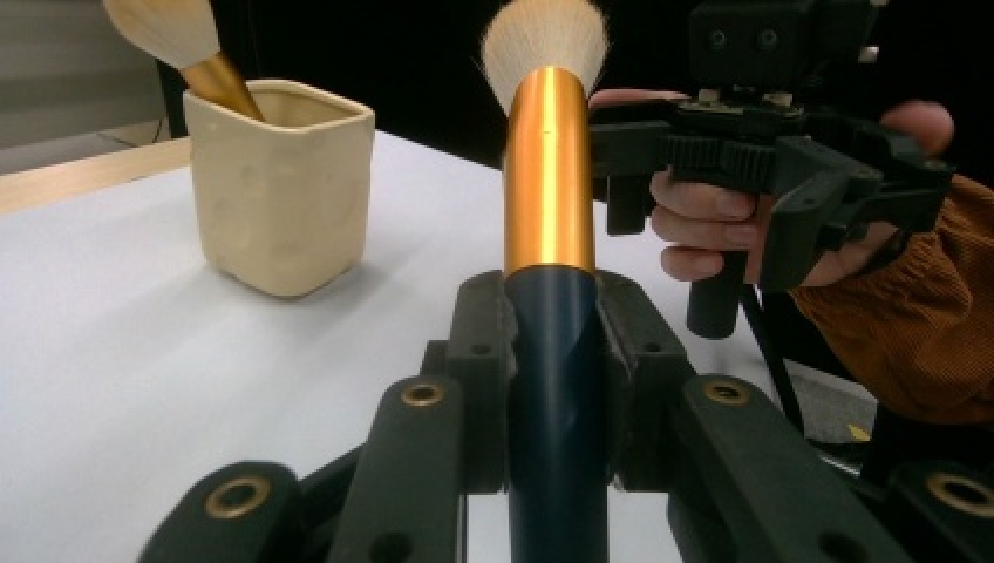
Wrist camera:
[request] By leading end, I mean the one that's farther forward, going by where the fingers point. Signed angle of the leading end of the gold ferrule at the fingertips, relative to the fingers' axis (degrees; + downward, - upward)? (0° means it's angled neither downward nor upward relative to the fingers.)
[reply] -52
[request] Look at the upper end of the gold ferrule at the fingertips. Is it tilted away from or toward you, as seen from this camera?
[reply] Away.
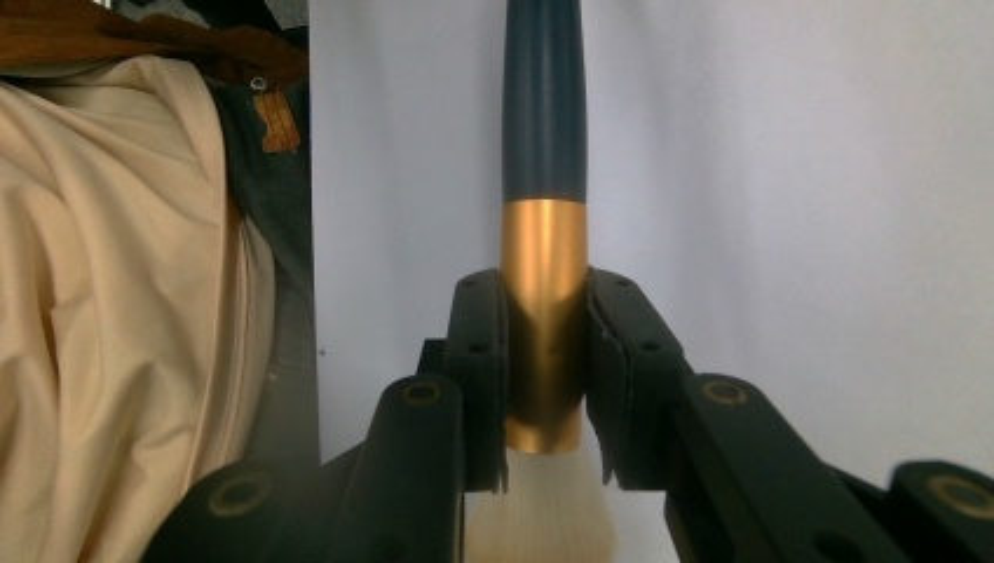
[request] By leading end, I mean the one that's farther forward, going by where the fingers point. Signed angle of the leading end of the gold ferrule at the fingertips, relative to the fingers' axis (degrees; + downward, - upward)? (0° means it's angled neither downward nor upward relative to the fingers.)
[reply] -71
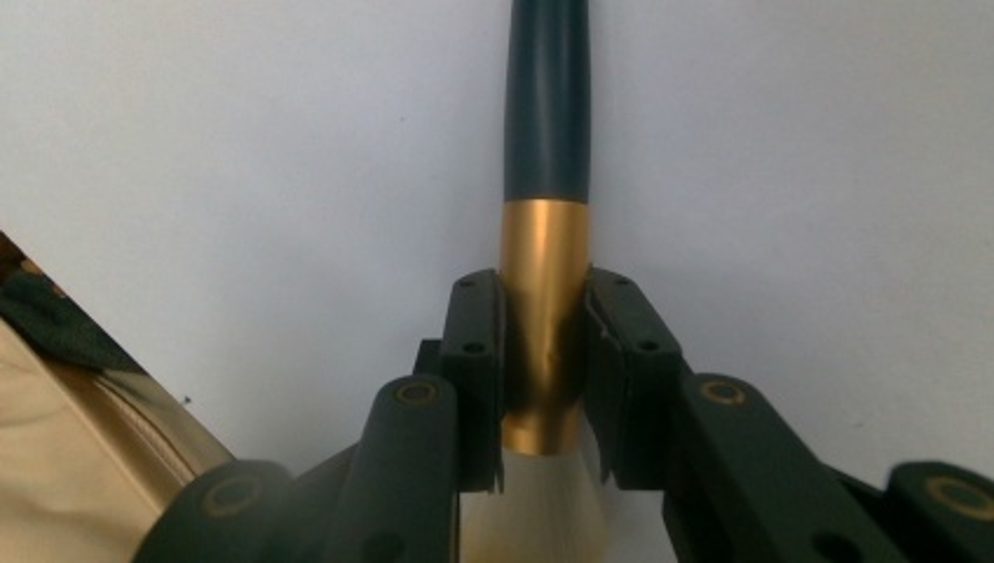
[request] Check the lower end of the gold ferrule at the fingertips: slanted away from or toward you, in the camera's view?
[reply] Away.
